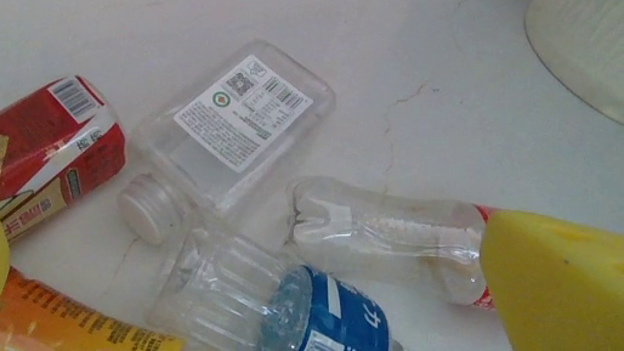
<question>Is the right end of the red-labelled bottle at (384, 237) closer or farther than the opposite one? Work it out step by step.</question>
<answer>Ends: right (497, 266); left (285, 212)
Axis, left to right (right, down, forward): x=0.95, y=0.23, z=0.23
Result: farther</answer>
